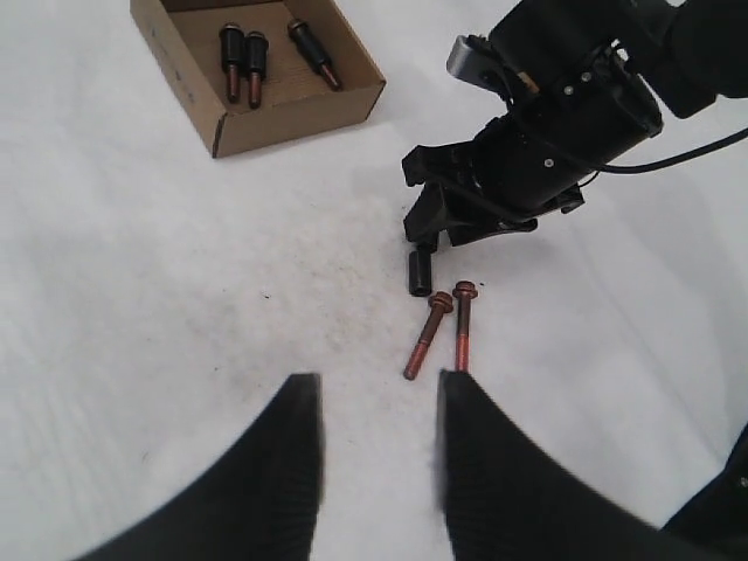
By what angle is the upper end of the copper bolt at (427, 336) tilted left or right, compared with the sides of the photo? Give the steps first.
Ends: upper (446, 293); lower (407, 379)
Result: 24 degrees right

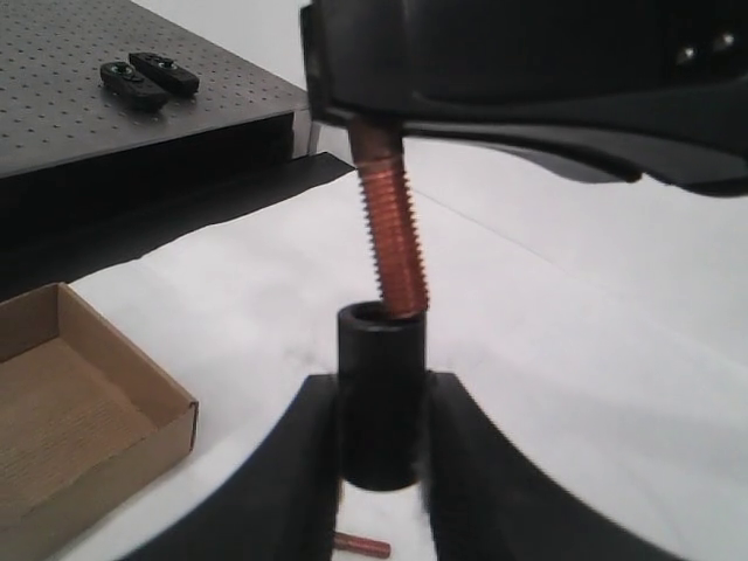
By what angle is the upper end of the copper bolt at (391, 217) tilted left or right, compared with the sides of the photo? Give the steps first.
Ends: upper (370, 115); lower (411, 316)
Result: 12 degrees left

